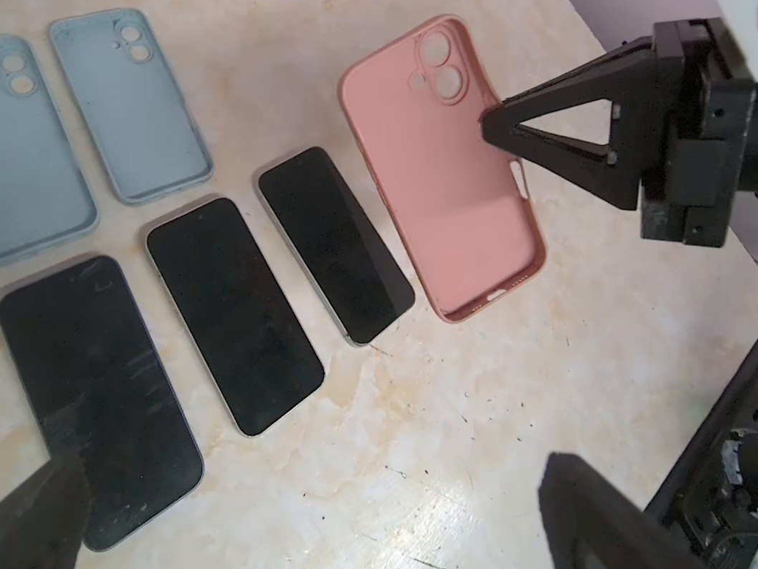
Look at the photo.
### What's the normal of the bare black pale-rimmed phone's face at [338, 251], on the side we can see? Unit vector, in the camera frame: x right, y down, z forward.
[0.46, -0.24, -0.85]

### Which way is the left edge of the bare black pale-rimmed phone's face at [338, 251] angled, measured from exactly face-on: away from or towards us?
towards us

